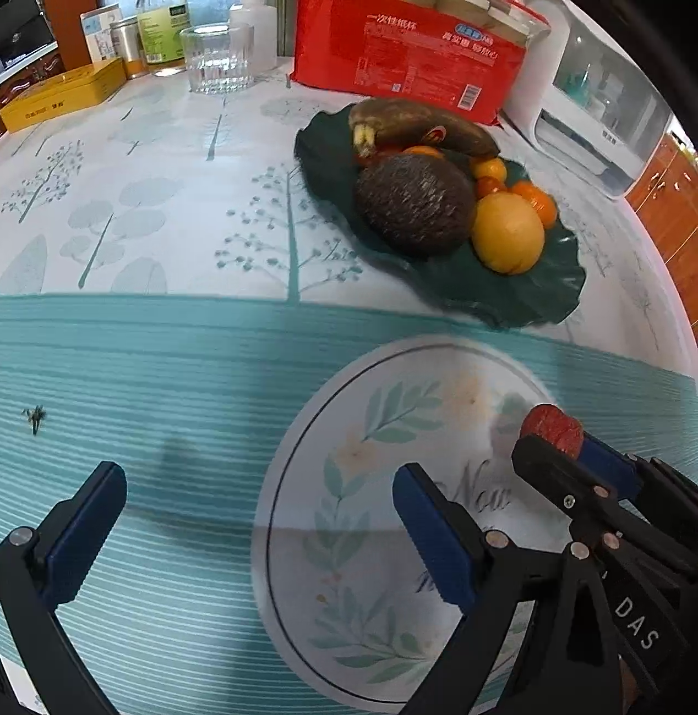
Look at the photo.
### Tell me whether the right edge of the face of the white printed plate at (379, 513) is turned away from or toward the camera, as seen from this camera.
Away from the camera

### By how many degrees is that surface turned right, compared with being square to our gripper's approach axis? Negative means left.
-3

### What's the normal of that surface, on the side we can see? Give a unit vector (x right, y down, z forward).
x=0.23, y=-0.41, z=-0.88

